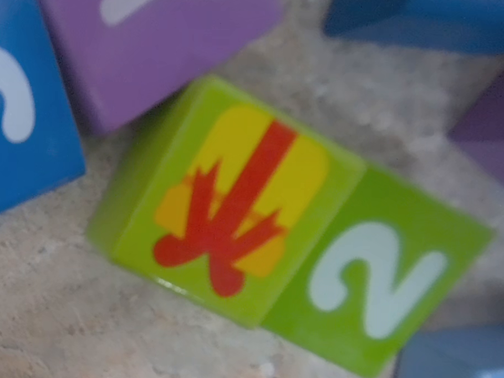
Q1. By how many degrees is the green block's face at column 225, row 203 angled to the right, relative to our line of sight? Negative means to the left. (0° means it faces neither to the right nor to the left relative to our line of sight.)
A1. 30

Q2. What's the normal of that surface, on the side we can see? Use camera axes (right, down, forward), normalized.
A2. x=0.54, y=0.14, z=-0.83

